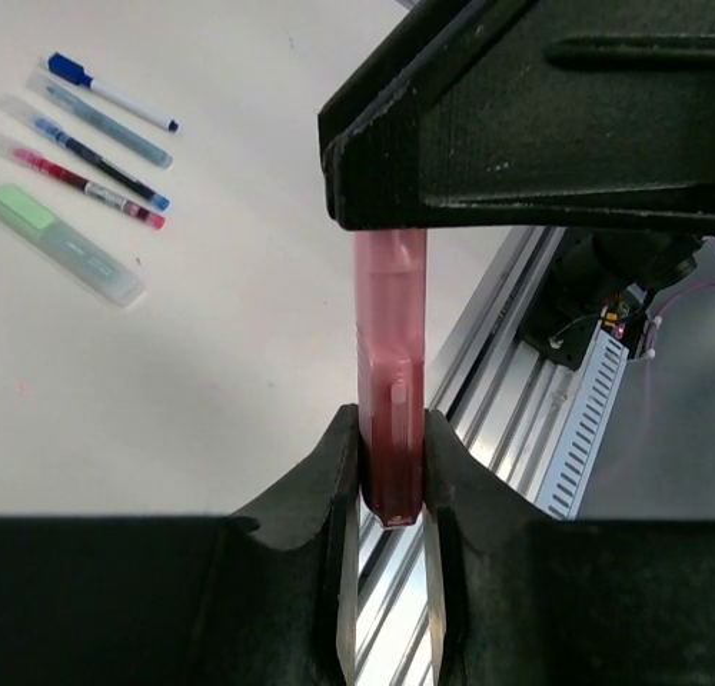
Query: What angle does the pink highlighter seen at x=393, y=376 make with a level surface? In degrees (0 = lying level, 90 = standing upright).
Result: 47 degrees.
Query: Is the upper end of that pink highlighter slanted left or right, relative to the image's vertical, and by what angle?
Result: 1 degree left.
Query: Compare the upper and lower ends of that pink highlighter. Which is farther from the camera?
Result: Lower.
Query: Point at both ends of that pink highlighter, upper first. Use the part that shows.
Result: x=391, y=230 and x=395, y=526
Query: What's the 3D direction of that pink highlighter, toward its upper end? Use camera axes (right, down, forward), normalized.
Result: [-0.04, -0.89, -0.44]
